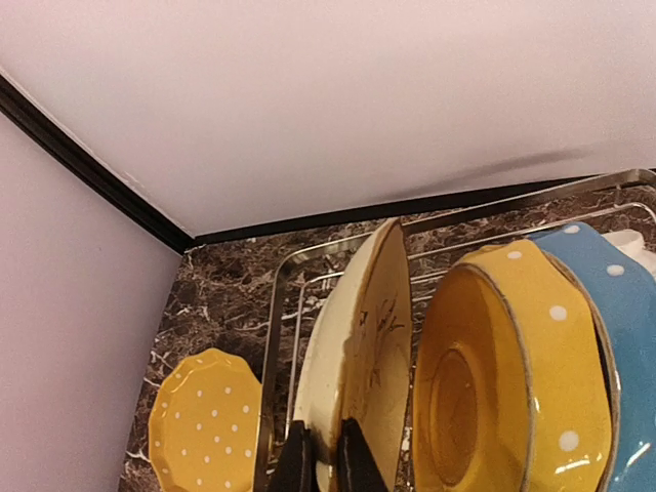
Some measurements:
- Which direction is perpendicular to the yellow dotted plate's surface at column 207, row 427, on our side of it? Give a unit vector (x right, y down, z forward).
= (-0.44, -0.49, -0.75)
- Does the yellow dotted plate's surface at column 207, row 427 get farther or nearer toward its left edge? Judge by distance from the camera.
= Farther
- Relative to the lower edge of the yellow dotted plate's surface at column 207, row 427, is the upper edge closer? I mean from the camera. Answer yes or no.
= No
